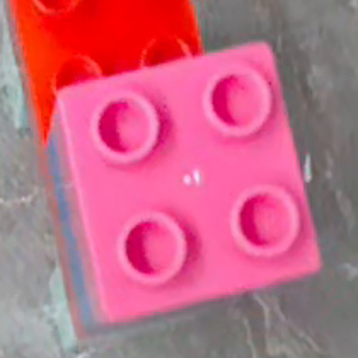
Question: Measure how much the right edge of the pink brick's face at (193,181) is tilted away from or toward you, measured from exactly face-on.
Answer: 9 deg away.

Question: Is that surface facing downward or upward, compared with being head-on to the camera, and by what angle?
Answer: 10 deg up.

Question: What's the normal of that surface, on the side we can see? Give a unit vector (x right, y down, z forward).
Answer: x=0.14, y=-0.17, z=-0.97

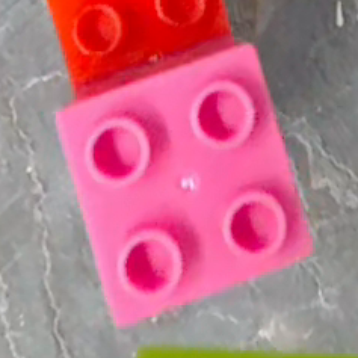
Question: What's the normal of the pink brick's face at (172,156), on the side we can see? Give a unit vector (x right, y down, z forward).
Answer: x=0.02, y=0.17, z=-0.99

